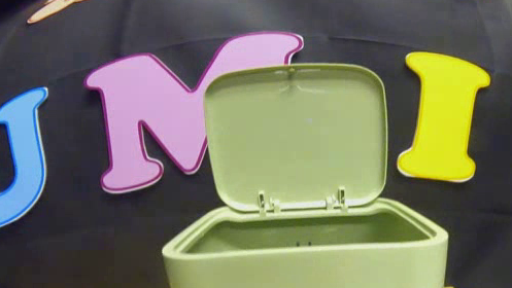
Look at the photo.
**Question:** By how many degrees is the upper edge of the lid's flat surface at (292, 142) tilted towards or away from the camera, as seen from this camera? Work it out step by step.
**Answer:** Normal (right, down, forward): (-0.11, -0.02, -0.99)
Result: away by 2°

